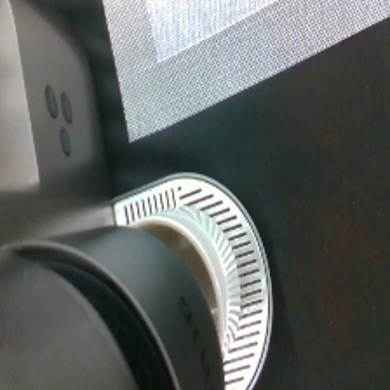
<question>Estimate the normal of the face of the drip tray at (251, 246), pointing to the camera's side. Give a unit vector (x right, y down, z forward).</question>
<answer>x=-0.21, y=0.01, z=-0.98</answer>
